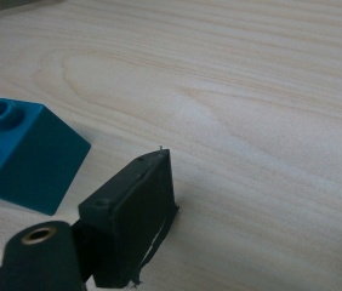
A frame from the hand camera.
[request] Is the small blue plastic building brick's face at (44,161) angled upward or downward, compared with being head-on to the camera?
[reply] downward
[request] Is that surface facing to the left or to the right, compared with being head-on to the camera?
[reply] to the right
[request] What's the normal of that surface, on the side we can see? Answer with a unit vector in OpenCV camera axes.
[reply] (0.91, 0.16, -0.37)
